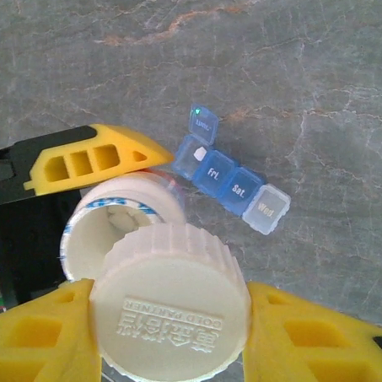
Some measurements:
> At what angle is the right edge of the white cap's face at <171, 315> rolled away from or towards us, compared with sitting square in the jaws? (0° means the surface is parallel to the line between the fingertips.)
1 degree towards
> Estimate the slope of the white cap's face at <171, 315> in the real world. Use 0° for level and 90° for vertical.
25 degrees
